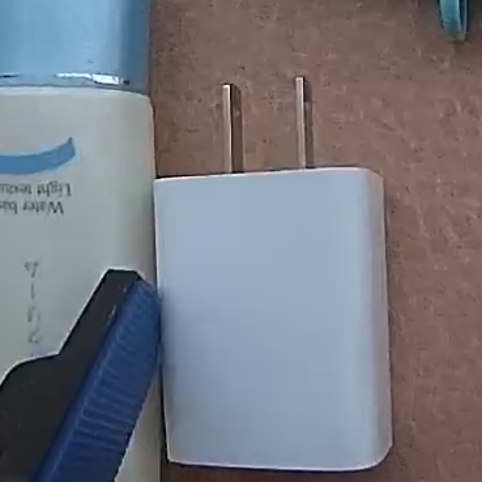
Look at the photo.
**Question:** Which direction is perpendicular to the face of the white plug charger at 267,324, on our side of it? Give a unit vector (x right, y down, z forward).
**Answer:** (-0.32, -0.03, -0.95)

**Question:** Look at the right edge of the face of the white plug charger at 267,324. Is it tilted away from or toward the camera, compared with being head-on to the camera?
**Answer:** Toward.

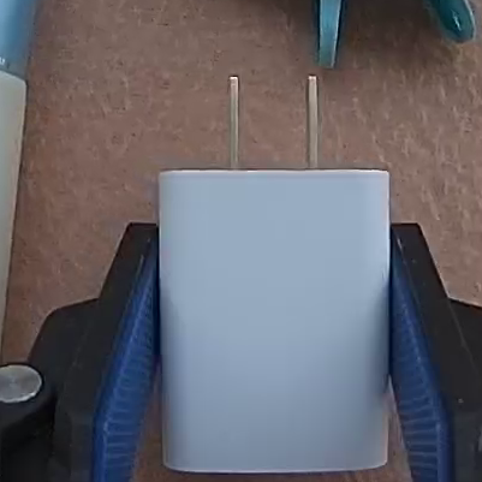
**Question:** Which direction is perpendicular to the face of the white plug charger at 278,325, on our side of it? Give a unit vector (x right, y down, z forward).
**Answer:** (-0.07, -0.01, -1.00)

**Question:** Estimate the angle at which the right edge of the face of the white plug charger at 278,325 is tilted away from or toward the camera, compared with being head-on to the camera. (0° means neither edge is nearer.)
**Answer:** Toward by 1 deg.

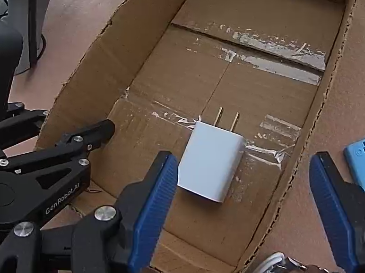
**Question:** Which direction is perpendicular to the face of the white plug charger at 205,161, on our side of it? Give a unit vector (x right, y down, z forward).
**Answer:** (-0.32, -0.22, -0.92)

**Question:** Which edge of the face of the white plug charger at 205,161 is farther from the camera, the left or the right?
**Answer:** Left.

